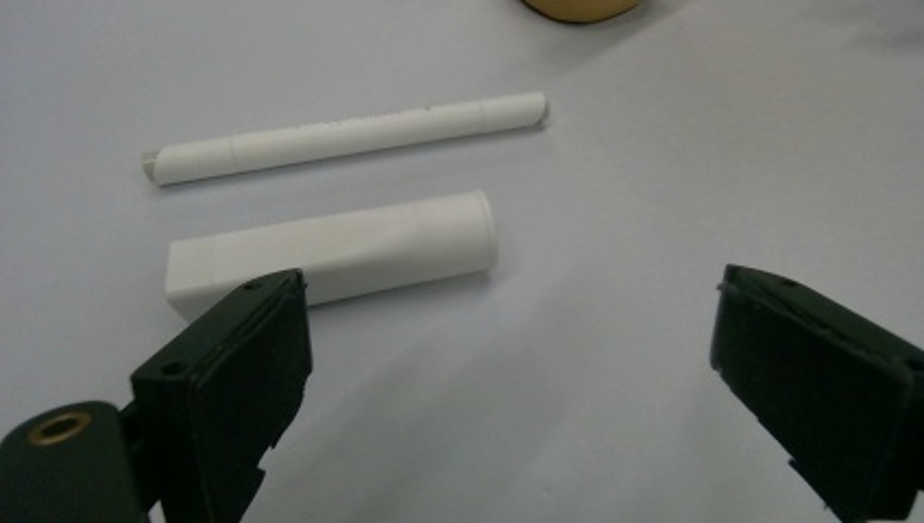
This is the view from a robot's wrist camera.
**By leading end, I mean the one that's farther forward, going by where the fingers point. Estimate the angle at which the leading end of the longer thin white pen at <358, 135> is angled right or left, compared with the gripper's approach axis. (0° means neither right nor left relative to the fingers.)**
right by 75 deg

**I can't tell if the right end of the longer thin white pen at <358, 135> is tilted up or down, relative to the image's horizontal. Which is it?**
up

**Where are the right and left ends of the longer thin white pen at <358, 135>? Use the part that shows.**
<548, 106> and <144, 170>

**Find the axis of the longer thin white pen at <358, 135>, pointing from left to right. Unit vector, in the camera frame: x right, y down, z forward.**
[0.96, -0.21, 0.19]

